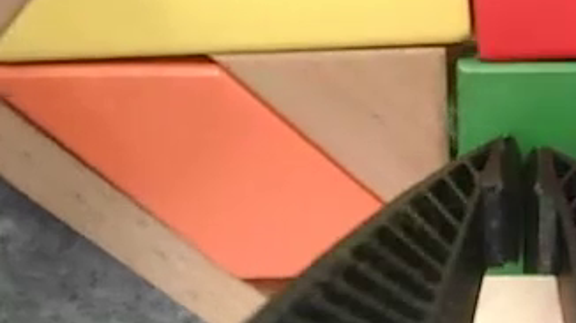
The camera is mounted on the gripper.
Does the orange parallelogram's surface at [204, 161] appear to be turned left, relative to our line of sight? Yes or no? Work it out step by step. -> Normal (right, down, forward): x=-0.27, y=0.41, z=-0.87
Result: Yes
